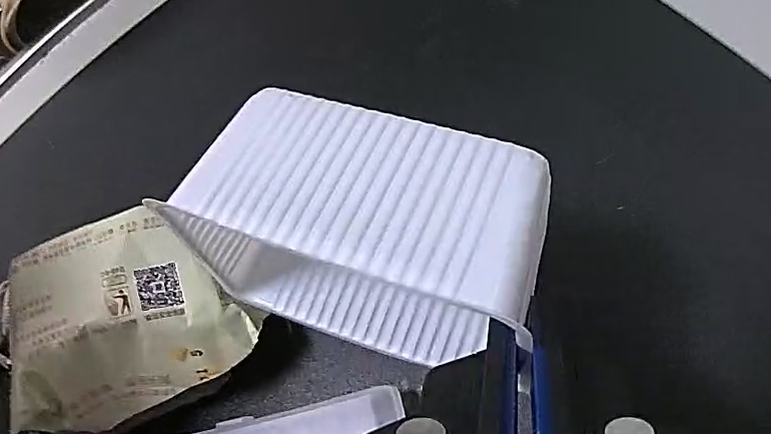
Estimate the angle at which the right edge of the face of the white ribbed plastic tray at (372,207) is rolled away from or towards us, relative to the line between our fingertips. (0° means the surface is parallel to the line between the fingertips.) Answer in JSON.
{"direction": "away", "degrees": 1}
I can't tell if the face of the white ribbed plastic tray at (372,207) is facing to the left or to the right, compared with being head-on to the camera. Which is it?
Left.
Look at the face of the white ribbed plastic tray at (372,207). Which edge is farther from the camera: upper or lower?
The upper edge.
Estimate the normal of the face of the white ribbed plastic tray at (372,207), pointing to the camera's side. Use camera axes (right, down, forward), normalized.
(-0.15, -0.56, -0.81)
